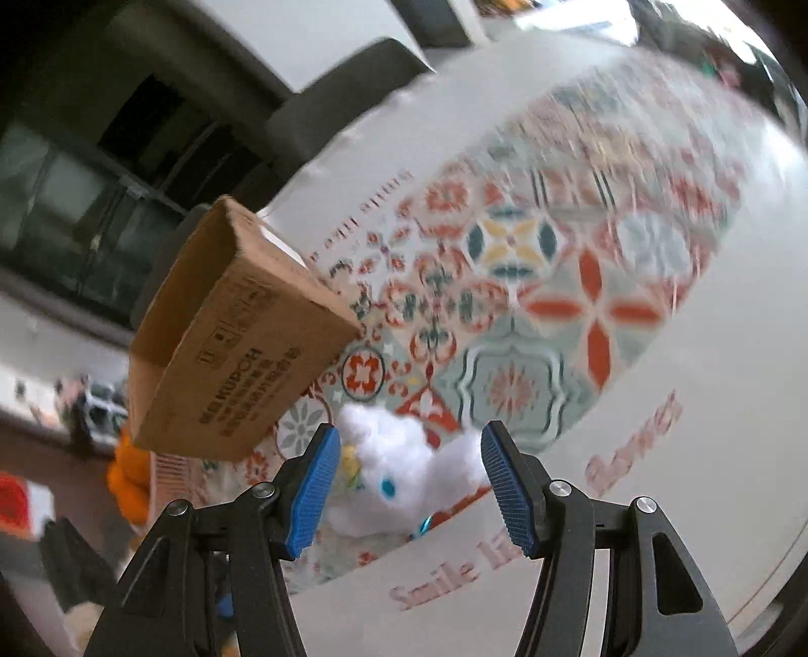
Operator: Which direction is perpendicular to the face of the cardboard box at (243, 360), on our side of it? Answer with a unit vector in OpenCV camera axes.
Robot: x=0.55, y=0.63, z=-0.54
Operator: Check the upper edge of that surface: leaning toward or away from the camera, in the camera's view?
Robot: Toward.
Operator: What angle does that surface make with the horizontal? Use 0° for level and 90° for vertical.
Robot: 88 deg.
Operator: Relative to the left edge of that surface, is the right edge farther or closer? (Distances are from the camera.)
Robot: Farther.
